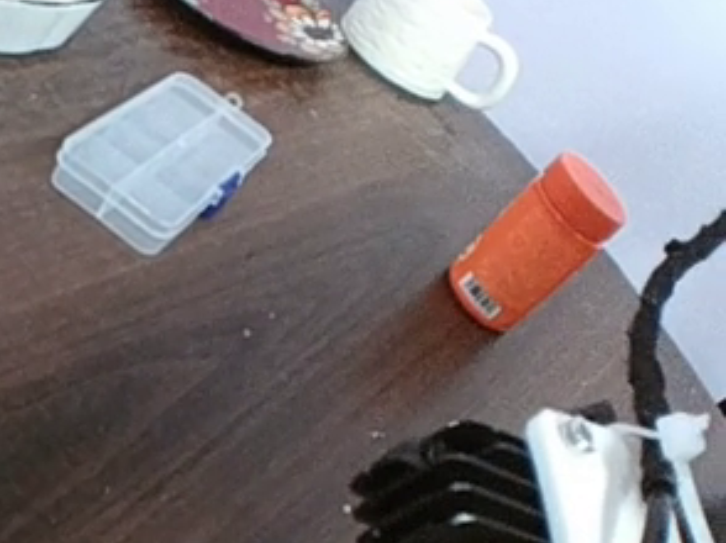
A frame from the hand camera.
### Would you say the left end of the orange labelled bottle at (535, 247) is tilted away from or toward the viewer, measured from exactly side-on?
away

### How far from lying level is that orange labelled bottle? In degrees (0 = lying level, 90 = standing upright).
90°

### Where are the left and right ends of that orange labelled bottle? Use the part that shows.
(467, 312) and (603, 179)

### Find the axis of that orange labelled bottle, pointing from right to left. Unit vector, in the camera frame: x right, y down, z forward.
(-0.57, 0.63, 0.53)

